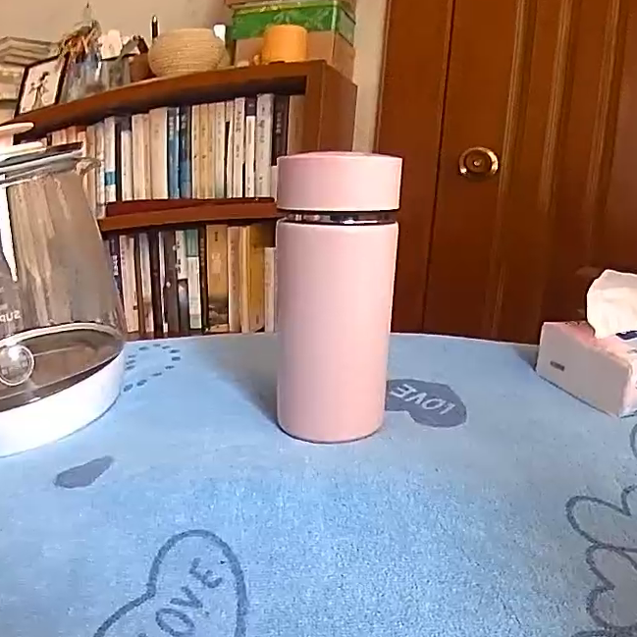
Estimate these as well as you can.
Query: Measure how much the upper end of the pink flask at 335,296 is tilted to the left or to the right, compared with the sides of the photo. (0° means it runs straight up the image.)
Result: 1 degree right
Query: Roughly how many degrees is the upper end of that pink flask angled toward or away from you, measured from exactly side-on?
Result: 14 degrees toward
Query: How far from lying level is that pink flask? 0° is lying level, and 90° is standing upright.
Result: 88 degrees
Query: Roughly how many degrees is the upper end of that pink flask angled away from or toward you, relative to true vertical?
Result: 0 degrees
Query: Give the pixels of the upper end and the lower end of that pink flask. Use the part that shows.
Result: 339,150 and 335,443
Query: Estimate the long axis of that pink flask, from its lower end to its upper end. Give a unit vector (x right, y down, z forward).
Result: [-0.02, -0.96, -0.26]
